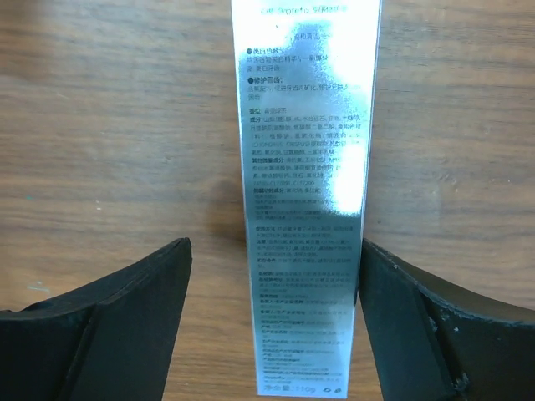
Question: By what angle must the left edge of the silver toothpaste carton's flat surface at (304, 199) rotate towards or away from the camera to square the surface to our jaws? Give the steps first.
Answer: Normal (right, down, forward): [-0.09, 0.35, -0.93]
Line between the fingertips: [1.00, 0.00, -0.02]
Result: Turn it towards the camera by 4°

